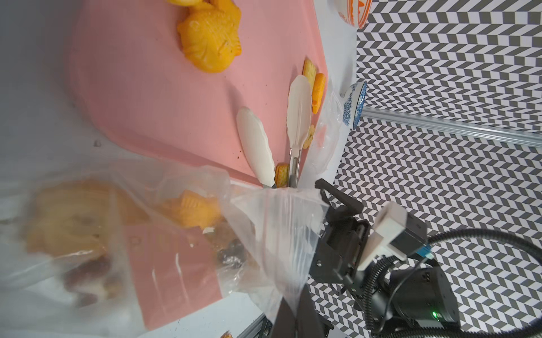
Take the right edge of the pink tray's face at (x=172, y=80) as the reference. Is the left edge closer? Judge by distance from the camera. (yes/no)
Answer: yes
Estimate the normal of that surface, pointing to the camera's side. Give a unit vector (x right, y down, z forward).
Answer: x=0.86, y=0.27, z=-0.44
